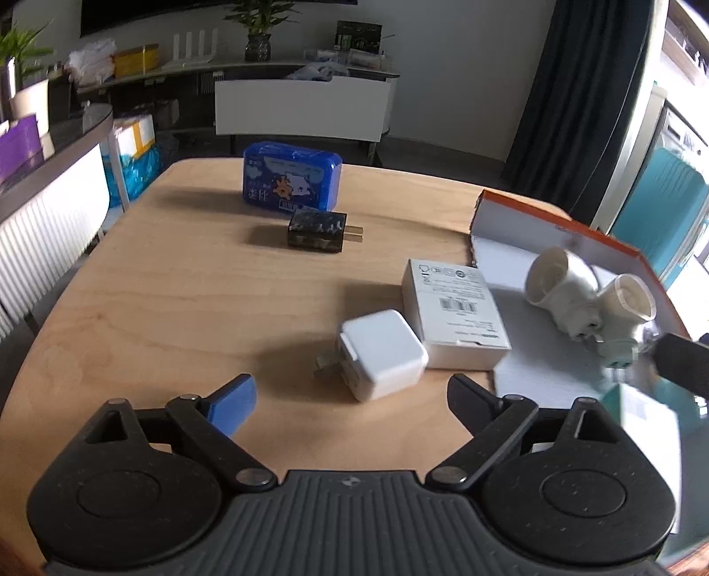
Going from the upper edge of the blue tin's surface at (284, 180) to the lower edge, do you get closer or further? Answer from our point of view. further
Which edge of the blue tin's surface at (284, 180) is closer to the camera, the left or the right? right
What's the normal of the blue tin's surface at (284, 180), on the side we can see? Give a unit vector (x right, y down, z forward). x=-0.28, y=0.56, z=-0.78
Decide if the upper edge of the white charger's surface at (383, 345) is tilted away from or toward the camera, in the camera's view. away
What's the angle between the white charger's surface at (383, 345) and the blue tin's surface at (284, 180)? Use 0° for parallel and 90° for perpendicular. 82 deg
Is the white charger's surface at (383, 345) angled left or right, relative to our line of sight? right
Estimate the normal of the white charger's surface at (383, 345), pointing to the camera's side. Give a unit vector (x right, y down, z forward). x=0.13, y=-0.69, z=-0.71
